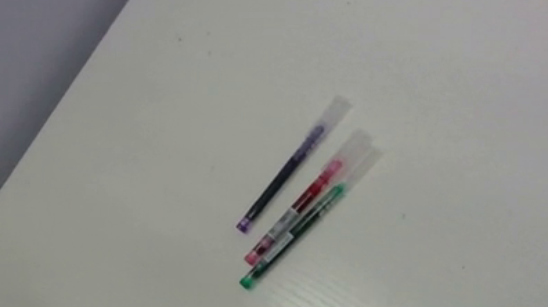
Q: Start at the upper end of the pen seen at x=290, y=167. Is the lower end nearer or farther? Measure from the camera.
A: Nearer.
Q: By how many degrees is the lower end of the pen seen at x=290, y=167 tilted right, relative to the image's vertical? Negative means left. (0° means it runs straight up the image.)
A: -39
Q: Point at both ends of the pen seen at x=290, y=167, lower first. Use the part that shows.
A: x=239, y=229 and x=345, y=99
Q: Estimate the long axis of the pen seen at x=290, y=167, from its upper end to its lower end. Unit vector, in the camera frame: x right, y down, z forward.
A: [-0.61, 0.77, -0.20]
